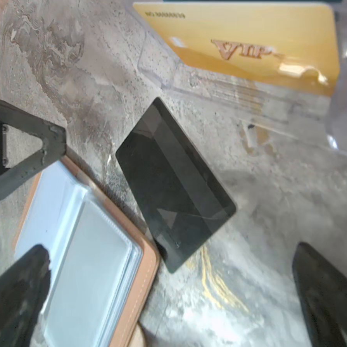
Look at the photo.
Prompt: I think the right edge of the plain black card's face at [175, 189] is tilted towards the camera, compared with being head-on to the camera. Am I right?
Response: Yes.

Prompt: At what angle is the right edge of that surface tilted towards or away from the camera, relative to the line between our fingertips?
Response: 40° towards.

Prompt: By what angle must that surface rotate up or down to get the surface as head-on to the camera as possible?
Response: Turn it 1° down.

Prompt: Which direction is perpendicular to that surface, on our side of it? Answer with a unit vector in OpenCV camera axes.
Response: [-0.62, -0.05, -0.78]

